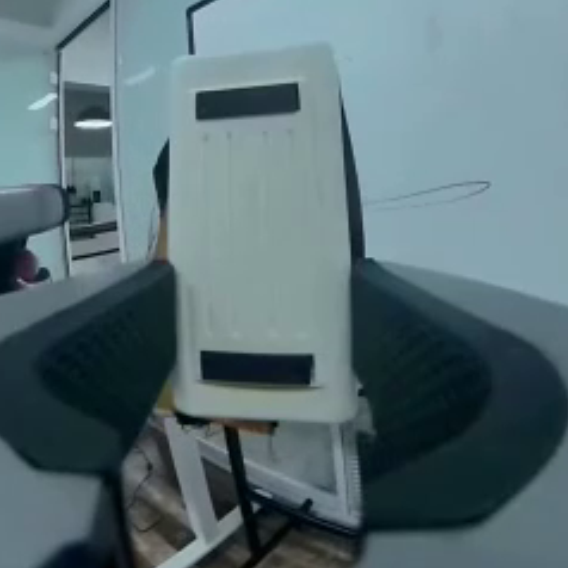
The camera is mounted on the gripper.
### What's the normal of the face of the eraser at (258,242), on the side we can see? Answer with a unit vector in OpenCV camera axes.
(-0.16, 0.26, -0.95)

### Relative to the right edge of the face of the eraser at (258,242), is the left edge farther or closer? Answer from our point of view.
farther

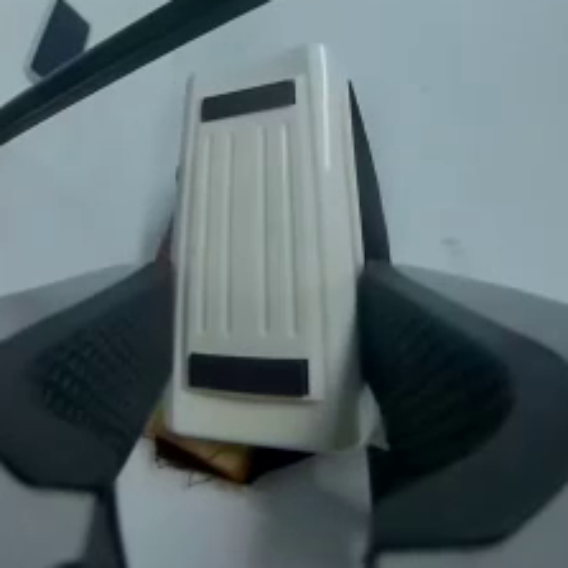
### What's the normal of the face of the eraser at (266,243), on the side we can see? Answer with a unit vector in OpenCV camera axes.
(-0.25, 0.01, -0.97)

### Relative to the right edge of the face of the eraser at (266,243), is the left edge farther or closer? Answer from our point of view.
farther

